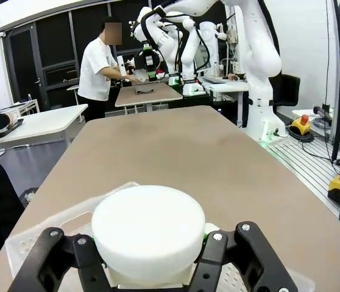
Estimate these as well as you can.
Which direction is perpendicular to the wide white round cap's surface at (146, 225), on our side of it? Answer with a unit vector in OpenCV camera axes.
(-0.04, -0.89, -0.46)
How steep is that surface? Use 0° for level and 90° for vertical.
5 degrees
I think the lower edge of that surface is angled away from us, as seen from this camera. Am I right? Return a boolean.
false
